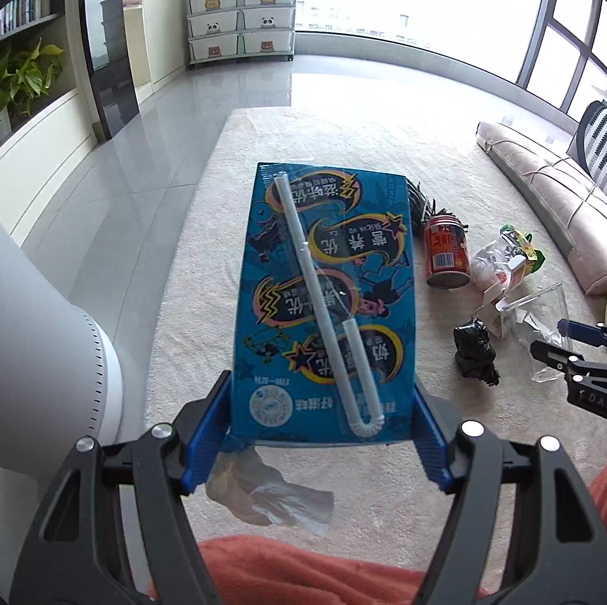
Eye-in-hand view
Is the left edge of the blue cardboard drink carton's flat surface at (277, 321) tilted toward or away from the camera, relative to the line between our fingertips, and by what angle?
2° toward the camera
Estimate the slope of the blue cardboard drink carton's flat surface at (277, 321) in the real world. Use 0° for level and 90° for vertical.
23°
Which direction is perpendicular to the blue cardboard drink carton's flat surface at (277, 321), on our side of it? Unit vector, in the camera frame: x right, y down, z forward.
[-0.01, -0.17, -0.99]
